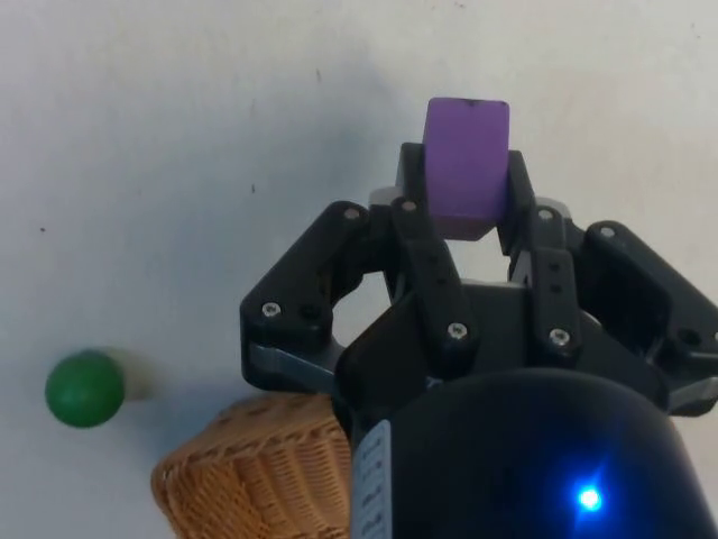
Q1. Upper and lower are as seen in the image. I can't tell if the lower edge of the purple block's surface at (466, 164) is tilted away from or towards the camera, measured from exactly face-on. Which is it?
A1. Towards.

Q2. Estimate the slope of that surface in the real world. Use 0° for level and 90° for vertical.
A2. 46°.

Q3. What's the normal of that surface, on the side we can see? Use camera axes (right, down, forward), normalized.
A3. [0.00, -0.20, -0.98]

